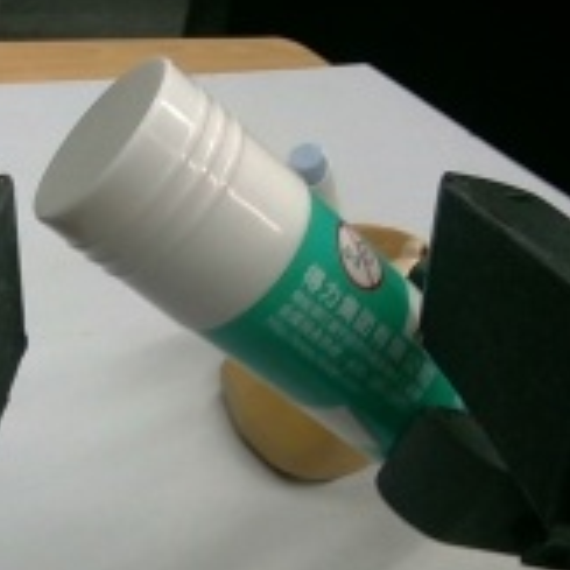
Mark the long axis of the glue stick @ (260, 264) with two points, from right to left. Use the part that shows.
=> (437, 430) and (91, 105)
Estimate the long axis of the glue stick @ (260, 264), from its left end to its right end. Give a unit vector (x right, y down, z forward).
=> x=0.62, y=0.59, z=0.53
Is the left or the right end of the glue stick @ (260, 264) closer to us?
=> The left end
